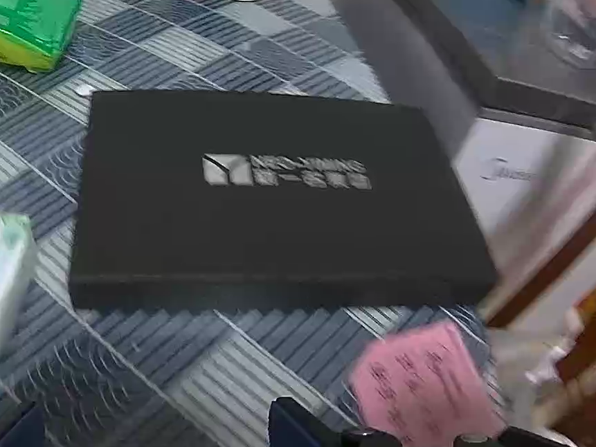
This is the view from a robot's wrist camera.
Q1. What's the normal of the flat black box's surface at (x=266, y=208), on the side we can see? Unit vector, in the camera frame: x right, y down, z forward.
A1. x=0.23, y=-0.61, z=-0.75

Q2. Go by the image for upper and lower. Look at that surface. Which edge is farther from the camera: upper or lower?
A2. The upper edge.

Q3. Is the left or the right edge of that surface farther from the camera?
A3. The right edge.

